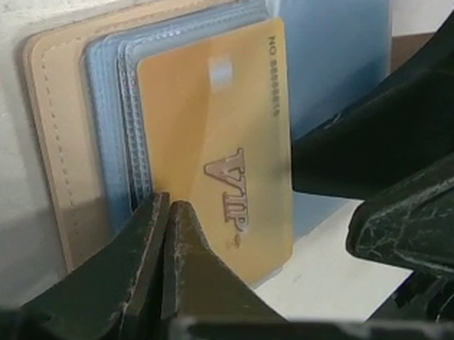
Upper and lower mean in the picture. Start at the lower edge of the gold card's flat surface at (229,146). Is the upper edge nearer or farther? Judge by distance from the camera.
Nearer.
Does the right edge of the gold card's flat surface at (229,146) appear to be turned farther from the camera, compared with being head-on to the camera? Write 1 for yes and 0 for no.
1
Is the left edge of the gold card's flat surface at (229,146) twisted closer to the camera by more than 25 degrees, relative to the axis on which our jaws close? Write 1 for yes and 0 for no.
1
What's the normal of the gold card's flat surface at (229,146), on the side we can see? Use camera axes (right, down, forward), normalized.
x=0.68, y=0.23, z=-0.69
